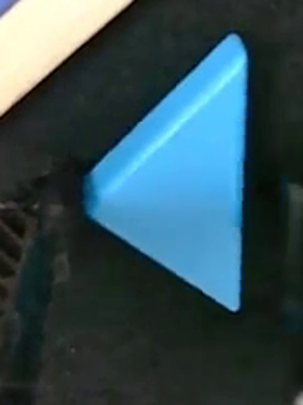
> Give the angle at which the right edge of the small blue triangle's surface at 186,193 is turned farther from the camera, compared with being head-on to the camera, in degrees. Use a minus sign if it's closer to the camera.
-2
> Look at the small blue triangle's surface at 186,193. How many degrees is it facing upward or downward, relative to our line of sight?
downward by 31 degrees
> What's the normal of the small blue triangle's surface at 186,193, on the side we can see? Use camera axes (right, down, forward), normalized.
(-0.07, 0.53, -0.84)
